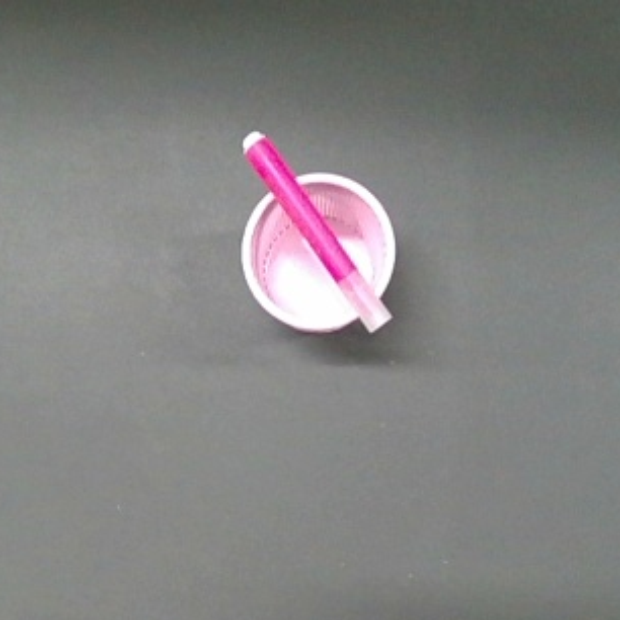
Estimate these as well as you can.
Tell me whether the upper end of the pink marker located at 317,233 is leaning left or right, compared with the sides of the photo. Left
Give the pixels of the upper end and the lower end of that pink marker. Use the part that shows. 250,134 and 381,326
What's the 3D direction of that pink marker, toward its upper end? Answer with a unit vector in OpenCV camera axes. [-0.58, -0.81, -0.05]
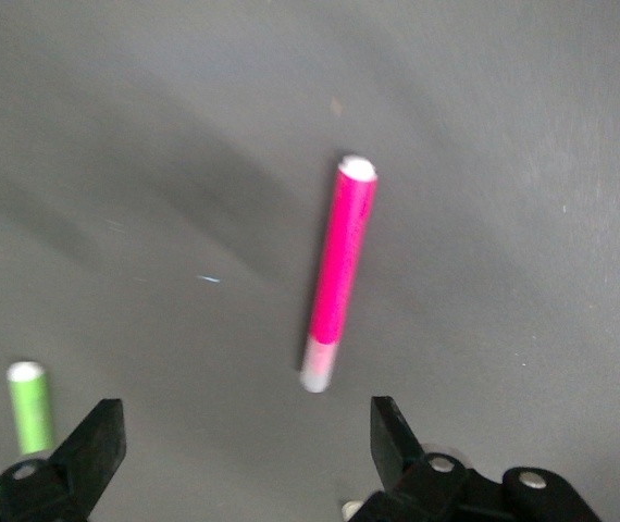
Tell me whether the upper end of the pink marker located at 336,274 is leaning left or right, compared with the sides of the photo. Right
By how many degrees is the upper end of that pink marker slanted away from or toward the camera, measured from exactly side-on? Toward by 33°
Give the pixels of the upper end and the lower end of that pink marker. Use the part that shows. 359,156 and 313,392
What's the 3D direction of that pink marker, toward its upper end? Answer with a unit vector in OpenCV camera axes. [0.13, -0.86, -0.49]
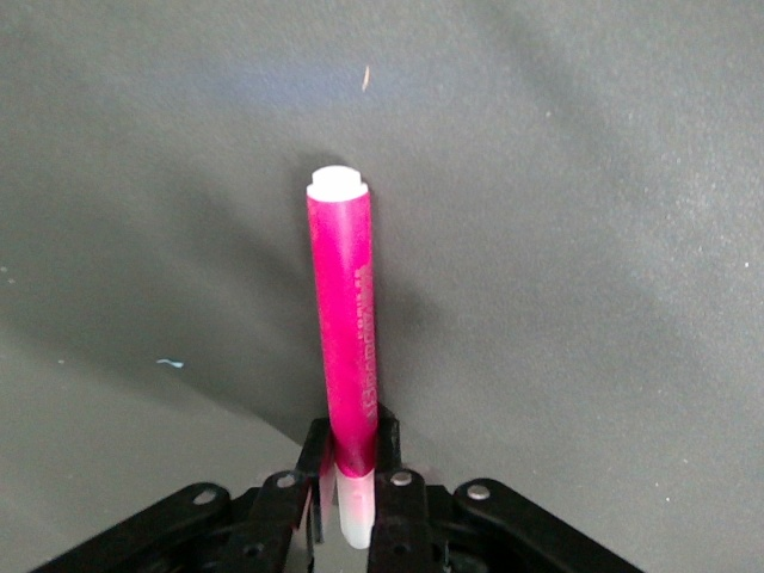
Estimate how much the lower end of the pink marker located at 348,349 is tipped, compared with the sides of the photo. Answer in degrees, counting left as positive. -4
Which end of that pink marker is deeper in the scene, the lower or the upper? Lower
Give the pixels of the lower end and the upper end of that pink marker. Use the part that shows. 362,548 and 335,166
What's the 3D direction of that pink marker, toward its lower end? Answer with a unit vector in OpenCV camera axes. [0.03, 0.89, 0.46]
